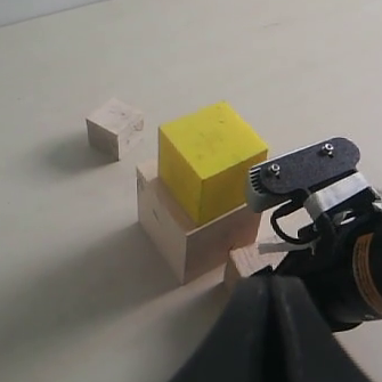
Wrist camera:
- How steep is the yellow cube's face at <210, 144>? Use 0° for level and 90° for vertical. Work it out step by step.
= Normal (right, down, forward): x=0.03, y=-0.62, z=-0.78
Up: x=0.03, y=-0.62, z=-0.78
Result: 1 deg
